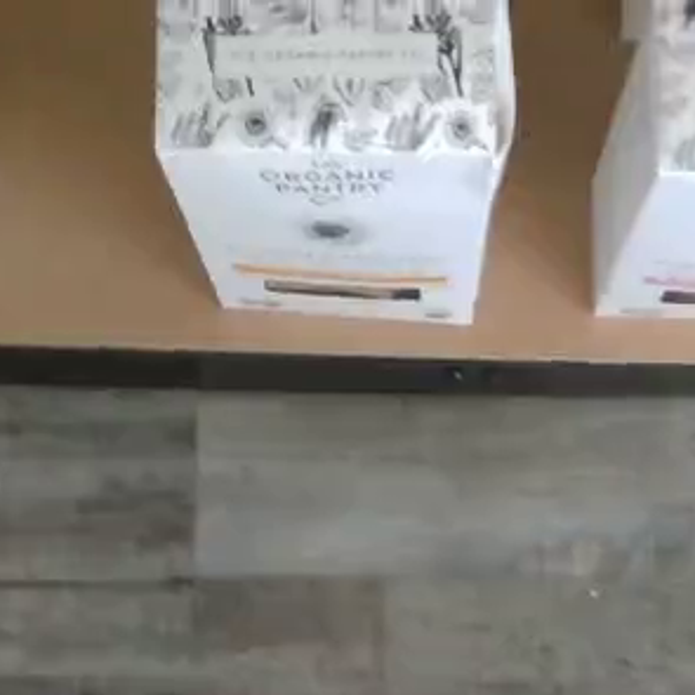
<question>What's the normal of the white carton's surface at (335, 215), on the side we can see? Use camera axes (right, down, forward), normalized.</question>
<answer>(-0.04, 0.95, -0.30)</answer>
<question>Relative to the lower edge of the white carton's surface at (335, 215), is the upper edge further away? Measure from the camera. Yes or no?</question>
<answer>no</answer>
